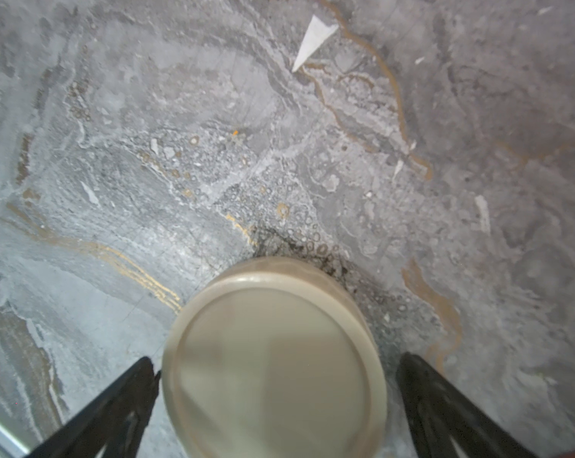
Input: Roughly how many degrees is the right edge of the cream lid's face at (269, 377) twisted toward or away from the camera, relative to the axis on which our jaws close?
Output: 8 deg toward
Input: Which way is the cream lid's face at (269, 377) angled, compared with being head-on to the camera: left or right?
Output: Left
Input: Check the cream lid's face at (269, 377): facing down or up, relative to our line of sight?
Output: Down
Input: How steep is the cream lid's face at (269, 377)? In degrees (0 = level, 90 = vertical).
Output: 4 deg
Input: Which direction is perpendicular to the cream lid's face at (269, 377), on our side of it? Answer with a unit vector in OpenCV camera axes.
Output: x=-0.12, y=0.15, z=-0.98
